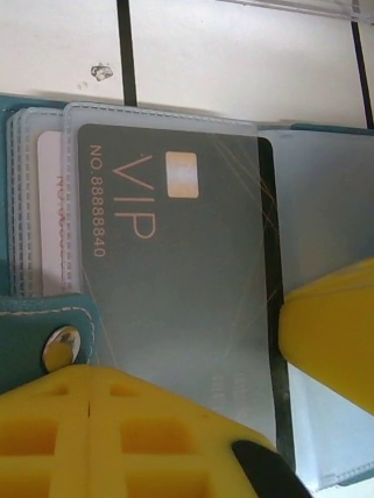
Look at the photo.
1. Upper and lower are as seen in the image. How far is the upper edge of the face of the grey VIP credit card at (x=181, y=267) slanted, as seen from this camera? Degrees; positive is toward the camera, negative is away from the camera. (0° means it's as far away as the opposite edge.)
-3
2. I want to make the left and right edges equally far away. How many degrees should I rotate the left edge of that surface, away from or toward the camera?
turn it 34° away from the camera
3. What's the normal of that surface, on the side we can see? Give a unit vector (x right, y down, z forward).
(0.57, -0.08, -0.82)
